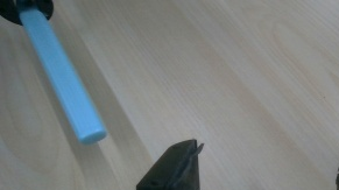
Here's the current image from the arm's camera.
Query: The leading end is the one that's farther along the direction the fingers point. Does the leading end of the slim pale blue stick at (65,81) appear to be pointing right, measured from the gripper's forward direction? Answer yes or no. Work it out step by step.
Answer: Ends: upper (26,8); lower (95,141)
Axis, lower to upper (right, down, forward): x=-0.44, y=-0.66, z=0.61
Fingers: x=0.28, y=-0.14, z=0.95
Result: no
